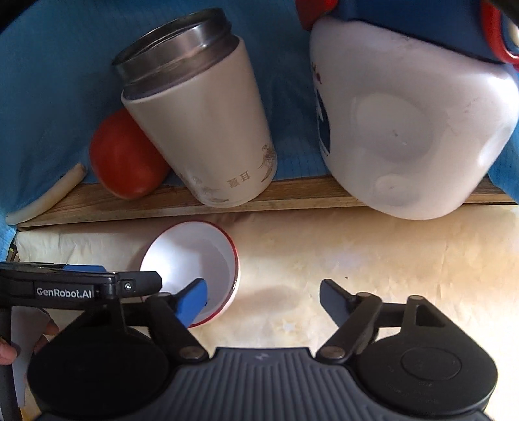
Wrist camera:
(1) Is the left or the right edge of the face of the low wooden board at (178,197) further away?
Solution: Left.
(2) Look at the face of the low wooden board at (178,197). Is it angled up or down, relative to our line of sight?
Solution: Up.
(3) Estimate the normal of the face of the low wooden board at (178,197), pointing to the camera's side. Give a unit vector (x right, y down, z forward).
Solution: x=-0.23, y=-0.42, z=-0.88
